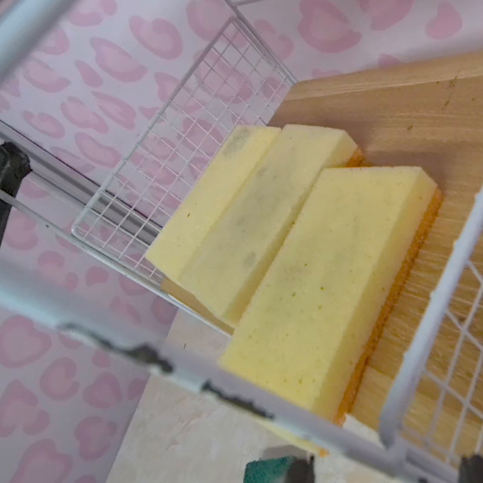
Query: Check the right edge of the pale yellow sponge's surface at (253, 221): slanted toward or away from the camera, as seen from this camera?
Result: Toward
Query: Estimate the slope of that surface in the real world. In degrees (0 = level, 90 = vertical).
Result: 1°
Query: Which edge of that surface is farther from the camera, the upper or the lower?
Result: Upper
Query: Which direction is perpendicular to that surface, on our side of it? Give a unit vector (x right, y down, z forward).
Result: x=-0.72, y=-0.52, z=-0.46
